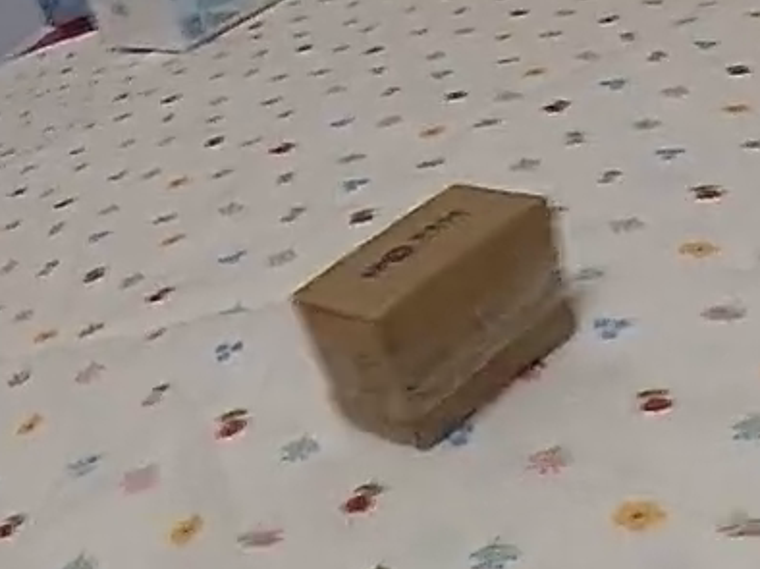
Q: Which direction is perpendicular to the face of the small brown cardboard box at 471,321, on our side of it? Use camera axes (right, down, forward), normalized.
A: (0.62, 0.14, -0.77)
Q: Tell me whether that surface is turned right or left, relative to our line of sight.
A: right
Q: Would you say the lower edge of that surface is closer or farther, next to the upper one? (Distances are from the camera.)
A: farther
